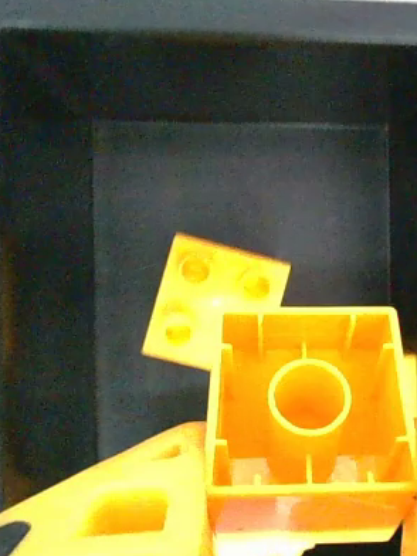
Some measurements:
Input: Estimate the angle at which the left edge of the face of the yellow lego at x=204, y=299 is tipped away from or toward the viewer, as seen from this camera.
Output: 0°
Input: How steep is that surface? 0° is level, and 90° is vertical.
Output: 2°
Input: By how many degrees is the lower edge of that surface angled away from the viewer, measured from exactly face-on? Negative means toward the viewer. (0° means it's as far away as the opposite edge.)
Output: 5
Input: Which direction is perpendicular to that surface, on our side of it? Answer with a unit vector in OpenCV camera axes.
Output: (0.01, 0.04, -1.00)
